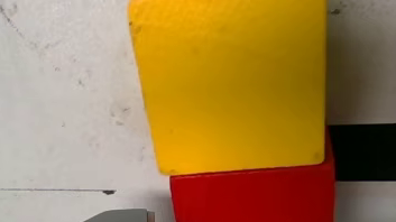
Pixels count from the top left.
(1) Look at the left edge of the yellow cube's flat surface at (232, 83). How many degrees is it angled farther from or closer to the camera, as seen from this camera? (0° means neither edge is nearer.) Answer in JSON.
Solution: {"direction": "farther", "degrees": 4}
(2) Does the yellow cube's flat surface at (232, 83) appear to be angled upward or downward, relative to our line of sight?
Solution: down
